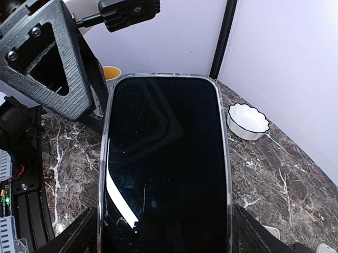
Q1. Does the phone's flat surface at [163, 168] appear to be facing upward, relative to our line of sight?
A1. Yes

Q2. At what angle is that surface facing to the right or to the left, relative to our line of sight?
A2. 0 deg

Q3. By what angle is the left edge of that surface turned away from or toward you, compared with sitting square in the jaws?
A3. Toward by 1 deg

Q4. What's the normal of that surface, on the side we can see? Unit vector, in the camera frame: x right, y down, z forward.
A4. x=0.03, y=-0.40, z=-0.91

